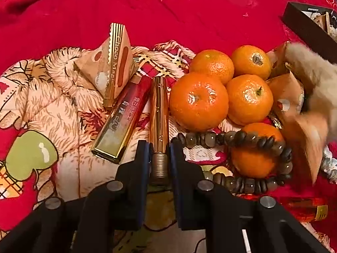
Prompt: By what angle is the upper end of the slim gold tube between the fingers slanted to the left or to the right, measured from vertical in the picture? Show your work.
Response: Ends: upper (158, 75); lower (159, 189)
Result: 0°.

